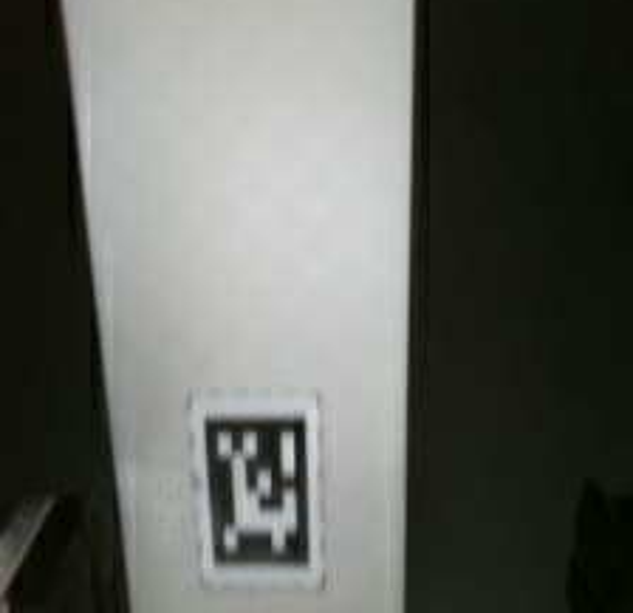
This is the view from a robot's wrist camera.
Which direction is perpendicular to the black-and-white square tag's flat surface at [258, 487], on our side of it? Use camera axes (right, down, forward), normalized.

x=-0.07, y=0.33, z=-0.94

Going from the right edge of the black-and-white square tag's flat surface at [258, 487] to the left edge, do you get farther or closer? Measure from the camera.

farther

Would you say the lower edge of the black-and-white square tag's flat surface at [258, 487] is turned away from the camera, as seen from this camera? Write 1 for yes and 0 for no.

1

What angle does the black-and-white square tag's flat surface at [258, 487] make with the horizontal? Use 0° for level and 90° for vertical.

0°

